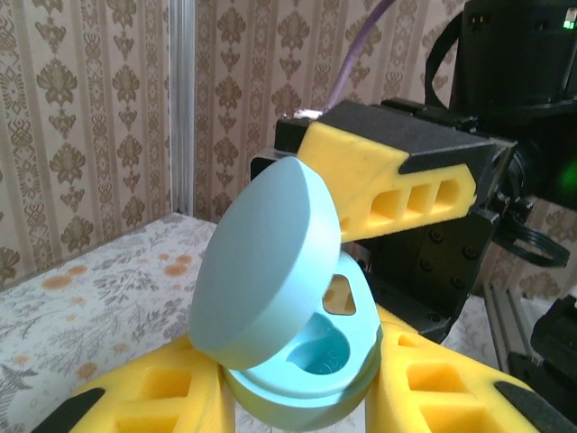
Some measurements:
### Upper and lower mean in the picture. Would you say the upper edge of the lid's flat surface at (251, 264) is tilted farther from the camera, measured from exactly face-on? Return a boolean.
true

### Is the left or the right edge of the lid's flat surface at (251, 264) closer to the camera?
right

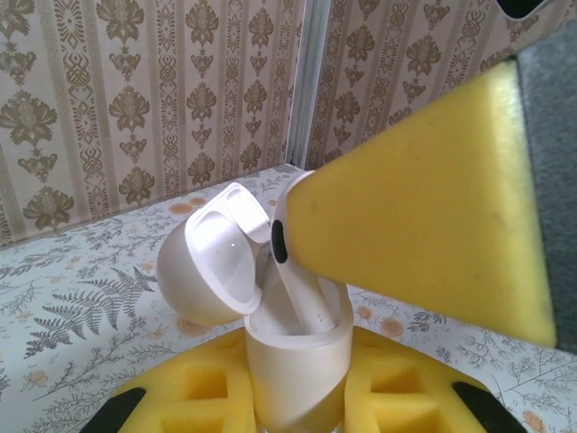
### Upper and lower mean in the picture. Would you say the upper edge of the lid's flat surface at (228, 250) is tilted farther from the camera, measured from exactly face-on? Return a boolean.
true

